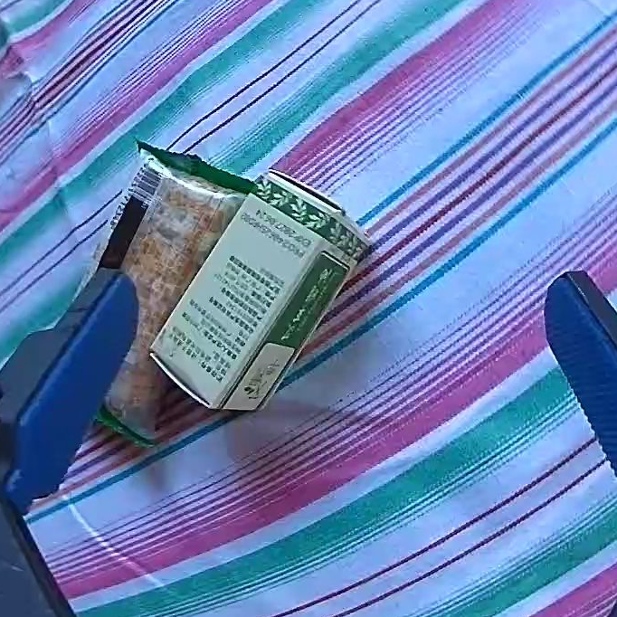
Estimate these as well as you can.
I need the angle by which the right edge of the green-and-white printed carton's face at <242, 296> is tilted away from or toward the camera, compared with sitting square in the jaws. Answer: 21° toward
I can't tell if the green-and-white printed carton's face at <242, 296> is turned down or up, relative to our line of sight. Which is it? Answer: Up
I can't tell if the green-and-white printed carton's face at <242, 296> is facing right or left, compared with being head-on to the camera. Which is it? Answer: Left
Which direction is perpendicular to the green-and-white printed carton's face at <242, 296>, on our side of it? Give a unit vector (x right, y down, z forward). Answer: x=-0.41, y=-0.15, z=-0.90
